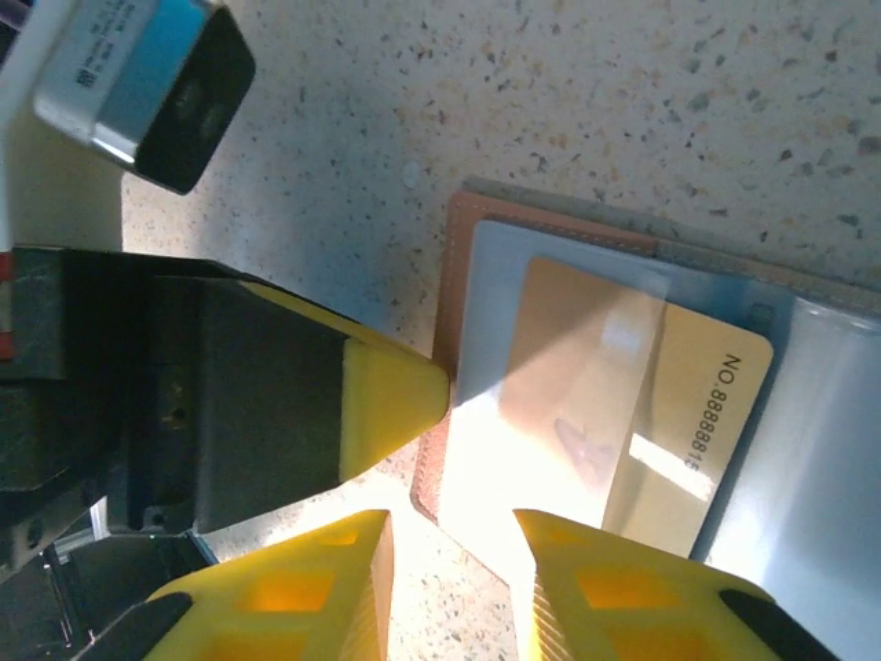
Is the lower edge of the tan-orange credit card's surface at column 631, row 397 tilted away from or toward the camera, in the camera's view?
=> away from the camera
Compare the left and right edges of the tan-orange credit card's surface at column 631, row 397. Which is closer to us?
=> the right edge
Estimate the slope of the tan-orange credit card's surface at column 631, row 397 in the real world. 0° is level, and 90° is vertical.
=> 6°
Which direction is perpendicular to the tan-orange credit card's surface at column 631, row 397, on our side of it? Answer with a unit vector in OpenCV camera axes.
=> (-0.77, 0.13, -0.62)
